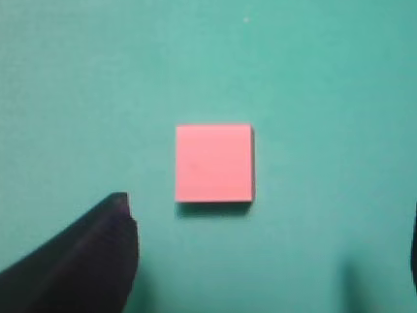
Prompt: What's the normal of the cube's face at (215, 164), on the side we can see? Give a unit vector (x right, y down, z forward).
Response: x=-0.15, y=-0.04, z=-0.99

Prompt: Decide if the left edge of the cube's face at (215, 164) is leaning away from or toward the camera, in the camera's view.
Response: Away

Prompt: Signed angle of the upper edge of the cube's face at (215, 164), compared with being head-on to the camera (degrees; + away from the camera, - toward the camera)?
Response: 1

